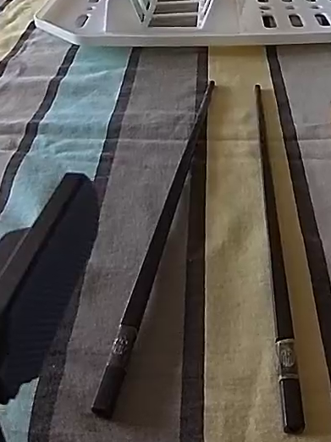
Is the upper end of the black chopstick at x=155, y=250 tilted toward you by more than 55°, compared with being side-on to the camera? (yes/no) No
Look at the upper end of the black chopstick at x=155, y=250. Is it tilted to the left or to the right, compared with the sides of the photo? Right
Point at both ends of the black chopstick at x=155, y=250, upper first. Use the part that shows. x=213, y=82 and x=99, y=416
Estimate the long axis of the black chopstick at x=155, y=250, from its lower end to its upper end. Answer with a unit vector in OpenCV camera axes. x=0.23, y=-0.68, z=0.70
